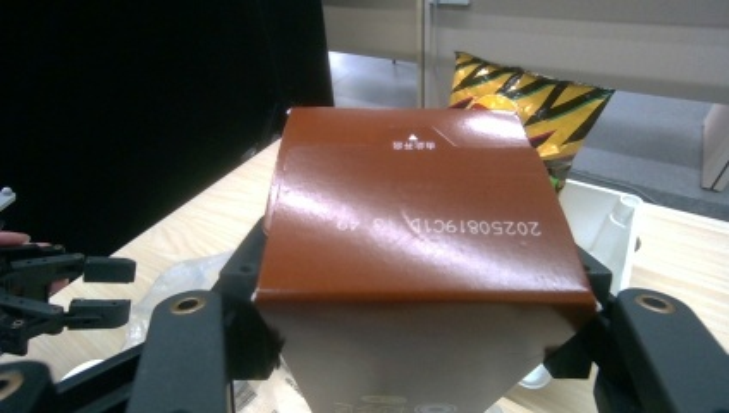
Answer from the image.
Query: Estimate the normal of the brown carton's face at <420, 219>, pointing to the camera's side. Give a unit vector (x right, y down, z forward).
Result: [0.00, -0.63, -0.78]
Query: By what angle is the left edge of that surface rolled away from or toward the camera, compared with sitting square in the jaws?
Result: Away by 1°
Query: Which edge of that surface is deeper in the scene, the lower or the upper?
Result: Upper
